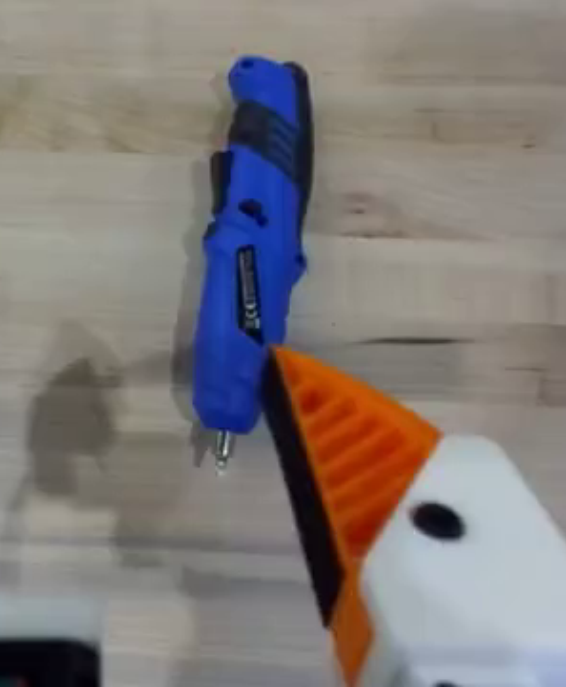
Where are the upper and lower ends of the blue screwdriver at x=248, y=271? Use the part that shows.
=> x=283, y=58 and x=215, y=469
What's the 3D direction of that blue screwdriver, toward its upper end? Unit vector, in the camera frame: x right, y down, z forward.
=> x=0.15, y=-0.97, z=0.17
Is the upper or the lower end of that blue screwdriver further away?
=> Upper
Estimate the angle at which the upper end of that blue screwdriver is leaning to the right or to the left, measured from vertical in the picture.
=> 9 degrees right
